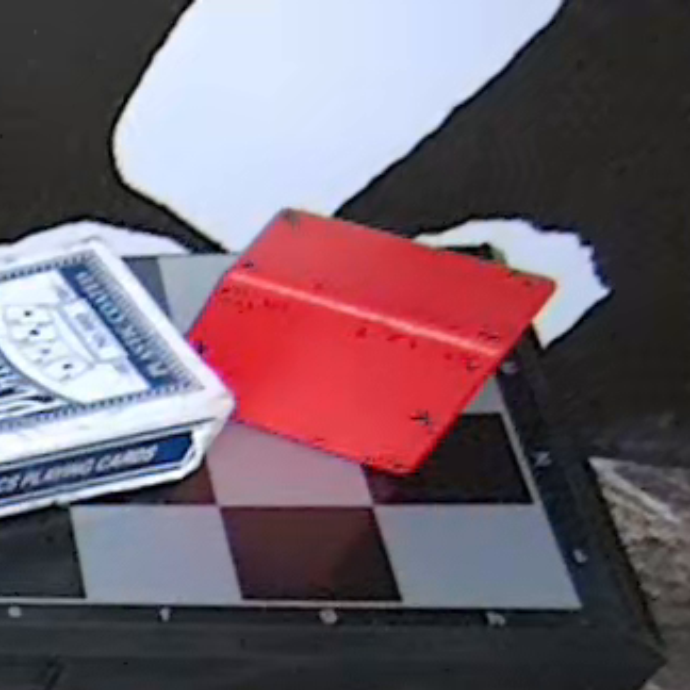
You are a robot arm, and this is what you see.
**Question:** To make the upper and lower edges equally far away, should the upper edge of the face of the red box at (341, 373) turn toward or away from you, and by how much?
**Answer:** Turn it away from me by 20°

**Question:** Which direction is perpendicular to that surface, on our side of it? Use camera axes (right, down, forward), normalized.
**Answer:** x=-0.18, y=0.32, z=-0.93

